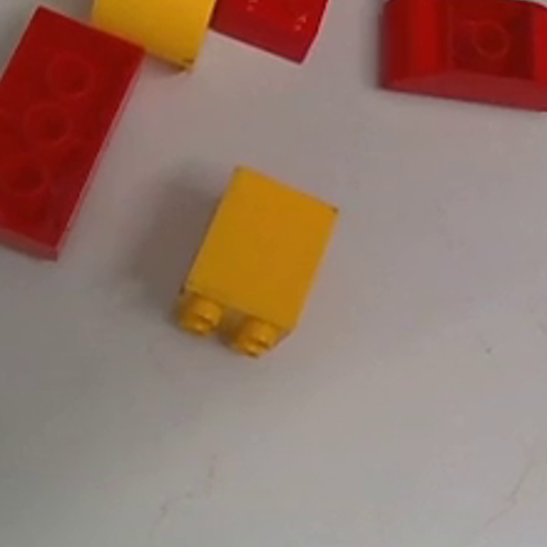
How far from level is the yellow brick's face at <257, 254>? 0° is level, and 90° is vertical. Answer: 2 deg
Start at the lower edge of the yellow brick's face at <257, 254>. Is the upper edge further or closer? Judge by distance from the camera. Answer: further
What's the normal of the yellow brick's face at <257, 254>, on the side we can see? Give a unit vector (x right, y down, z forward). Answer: x=0.17, y=-0.22, z=-0.96
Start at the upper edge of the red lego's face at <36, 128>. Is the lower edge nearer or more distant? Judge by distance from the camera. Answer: nearer
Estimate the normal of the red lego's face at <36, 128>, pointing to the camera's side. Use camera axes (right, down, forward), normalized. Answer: x=0.28, y=-0.17, z=-0.94
